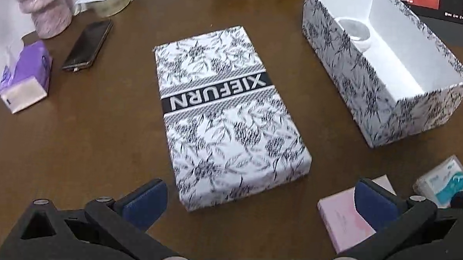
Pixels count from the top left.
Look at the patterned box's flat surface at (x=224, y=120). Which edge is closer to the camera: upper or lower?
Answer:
Lower.
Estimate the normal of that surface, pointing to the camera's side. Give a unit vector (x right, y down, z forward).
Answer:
[-0.09, -0.57, -0.82]
